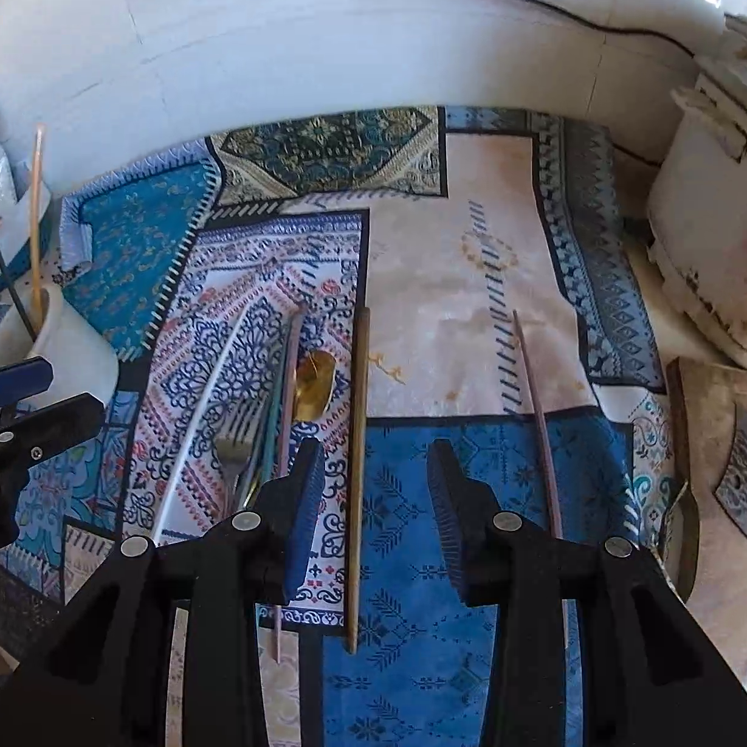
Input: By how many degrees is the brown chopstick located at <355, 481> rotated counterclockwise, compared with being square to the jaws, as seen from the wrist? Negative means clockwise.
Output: -2
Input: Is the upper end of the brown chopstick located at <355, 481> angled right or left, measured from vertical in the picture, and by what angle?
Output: Right by 2 degrees
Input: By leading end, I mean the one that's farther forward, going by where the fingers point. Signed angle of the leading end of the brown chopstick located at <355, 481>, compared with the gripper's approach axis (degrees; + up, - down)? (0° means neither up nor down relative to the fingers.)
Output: 51
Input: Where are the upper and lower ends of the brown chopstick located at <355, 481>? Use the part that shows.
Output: <362, 307> and <351, 653>
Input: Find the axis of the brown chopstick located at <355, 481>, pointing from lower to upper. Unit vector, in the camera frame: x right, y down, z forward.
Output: [0.02, -0.93, 0.38]
